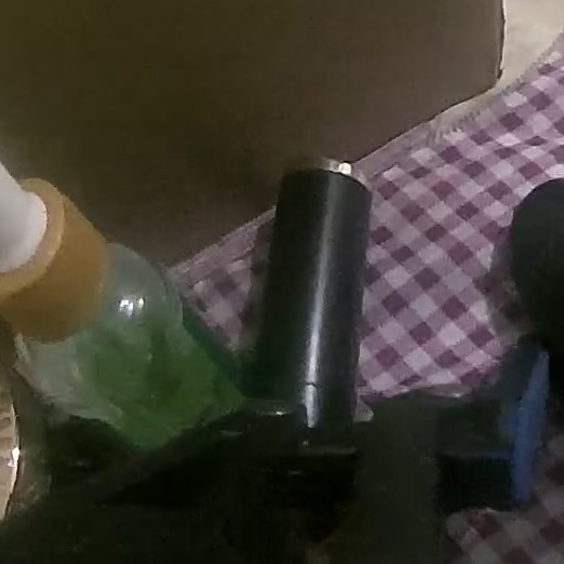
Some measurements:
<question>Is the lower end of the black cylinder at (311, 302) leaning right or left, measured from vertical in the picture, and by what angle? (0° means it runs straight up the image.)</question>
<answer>Left by 4 deg.</answer>
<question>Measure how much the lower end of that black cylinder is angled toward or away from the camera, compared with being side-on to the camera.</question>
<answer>Toward the camera by 24 deg.</answer>
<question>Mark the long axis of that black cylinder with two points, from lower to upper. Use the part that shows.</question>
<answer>(304, 443) and (325, 160)</answer>
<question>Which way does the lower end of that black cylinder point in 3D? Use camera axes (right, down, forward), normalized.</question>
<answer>x=-0.11, y=0.90, z=-0.42</answer>
